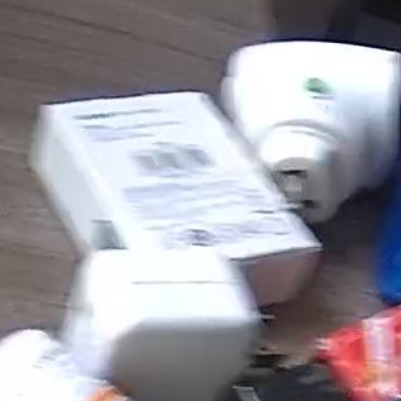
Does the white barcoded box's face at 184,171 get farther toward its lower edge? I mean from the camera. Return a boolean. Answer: False
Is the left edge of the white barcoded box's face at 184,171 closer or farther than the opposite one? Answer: Closer.
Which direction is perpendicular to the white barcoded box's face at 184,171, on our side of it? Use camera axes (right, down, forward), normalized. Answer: (0.28, -0.71, -0.64)
